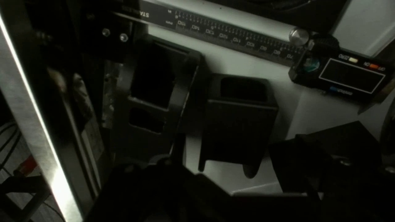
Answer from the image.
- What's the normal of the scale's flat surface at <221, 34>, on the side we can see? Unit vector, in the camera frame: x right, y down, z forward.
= (-0.09, 0.51, -0.86)
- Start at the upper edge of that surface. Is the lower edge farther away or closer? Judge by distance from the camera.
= Farther away.
